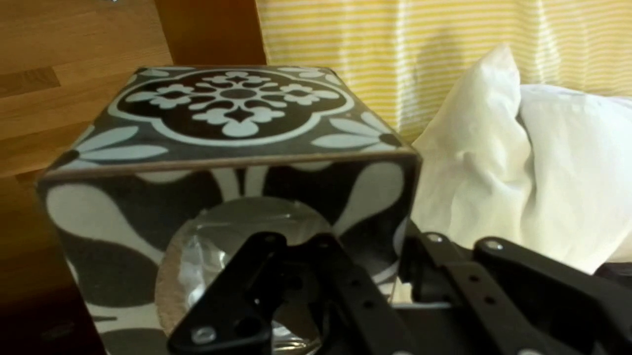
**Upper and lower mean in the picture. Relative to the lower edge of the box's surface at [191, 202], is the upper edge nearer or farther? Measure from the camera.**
nearer

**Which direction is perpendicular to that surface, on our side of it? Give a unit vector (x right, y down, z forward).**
x=0.18, y=0.51, z=-0.84

